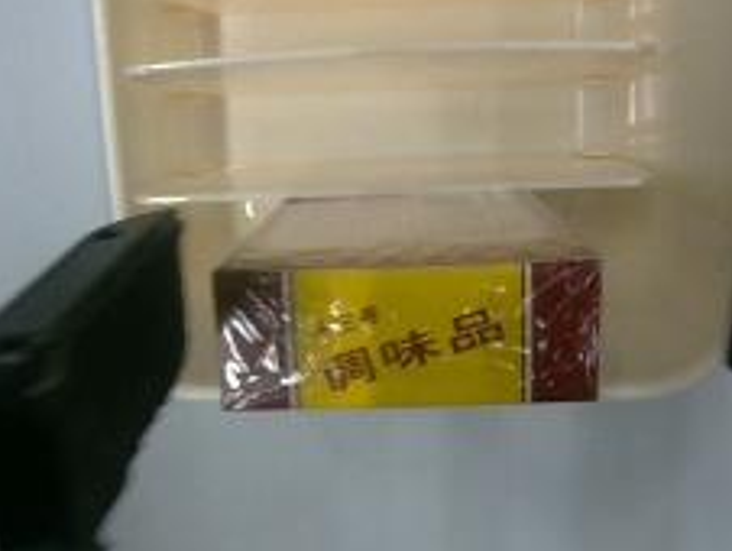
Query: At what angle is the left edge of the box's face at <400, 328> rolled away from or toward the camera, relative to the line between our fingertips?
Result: 0°
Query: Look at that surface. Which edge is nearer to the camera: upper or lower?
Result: upper
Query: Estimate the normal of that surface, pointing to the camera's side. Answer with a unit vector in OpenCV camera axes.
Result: [-0.02, 0.26, -0.97]
